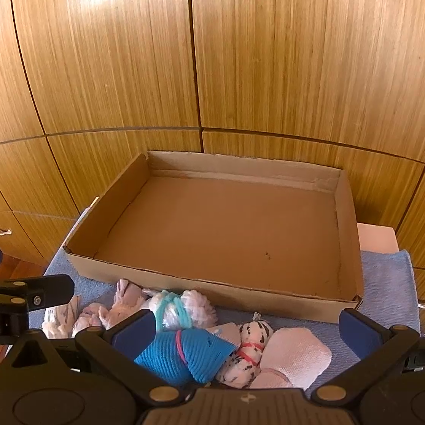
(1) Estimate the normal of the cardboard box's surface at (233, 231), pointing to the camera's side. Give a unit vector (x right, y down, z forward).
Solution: (-0.09, -0.74, -0.67)
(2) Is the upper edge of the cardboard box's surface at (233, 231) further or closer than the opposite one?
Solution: Further.
